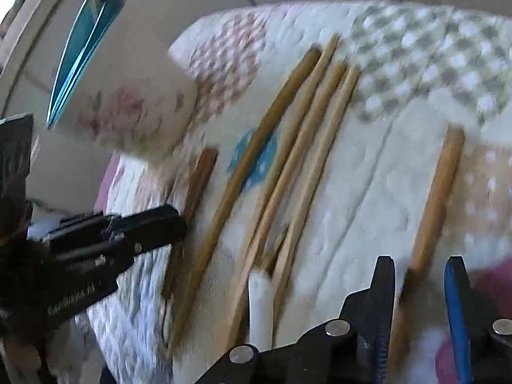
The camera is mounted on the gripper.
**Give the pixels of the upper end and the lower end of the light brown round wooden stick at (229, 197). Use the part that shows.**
(317, 48) and (172, 358)

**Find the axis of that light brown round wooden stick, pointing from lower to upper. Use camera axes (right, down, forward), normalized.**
x=0.46, y=-0.88, z=-0.09

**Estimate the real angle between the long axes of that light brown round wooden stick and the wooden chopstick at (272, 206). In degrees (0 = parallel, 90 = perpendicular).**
6 degrees.

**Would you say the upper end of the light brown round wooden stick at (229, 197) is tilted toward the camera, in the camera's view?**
Yes.

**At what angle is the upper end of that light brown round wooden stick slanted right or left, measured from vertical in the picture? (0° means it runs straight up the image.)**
Right by 25 degrees.

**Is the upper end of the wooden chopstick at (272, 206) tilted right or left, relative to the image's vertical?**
Right.

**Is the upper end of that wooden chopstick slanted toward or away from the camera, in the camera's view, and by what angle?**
Toward by 2 degrees.

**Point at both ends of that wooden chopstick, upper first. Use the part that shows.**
(345, 63) and (220, 355)

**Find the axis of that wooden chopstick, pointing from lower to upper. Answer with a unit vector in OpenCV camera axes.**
x=0.42, y=-0.91, z=-0.01

